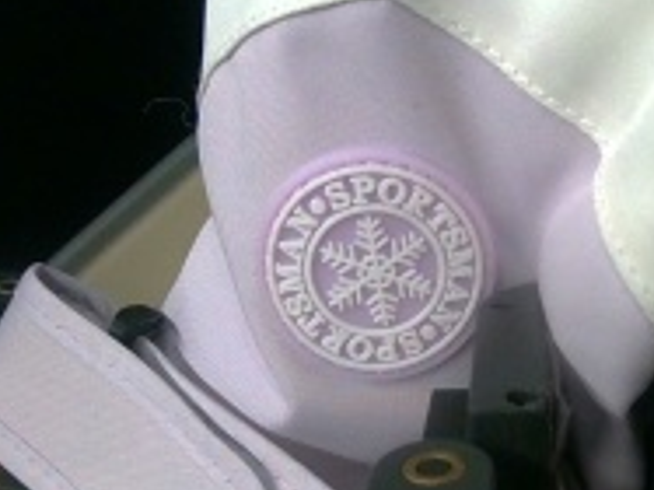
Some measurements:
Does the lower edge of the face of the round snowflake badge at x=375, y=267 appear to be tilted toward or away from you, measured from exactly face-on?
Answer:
Away.
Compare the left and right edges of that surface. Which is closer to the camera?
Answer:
Right.
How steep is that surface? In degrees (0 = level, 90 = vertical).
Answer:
55 degrees.
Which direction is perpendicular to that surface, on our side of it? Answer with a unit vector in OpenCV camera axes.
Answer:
(-0.26, 0.19, -0.95)
